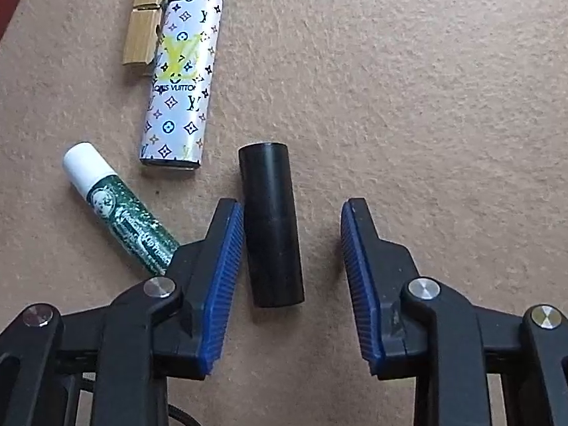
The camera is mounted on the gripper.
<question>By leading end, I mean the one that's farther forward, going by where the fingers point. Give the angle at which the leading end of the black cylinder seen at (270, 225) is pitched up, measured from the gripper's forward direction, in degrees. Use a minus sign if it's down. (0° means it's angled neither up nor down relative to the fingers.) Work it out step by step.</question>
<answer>Ends: upper (261, 142); lower (279, 307)
Axis, lower to upper (right, down, forward): [-0.11, -0.99, -0.03]
Fingers: [0.01, -0.50, 0.87]
Result: 62</answer>
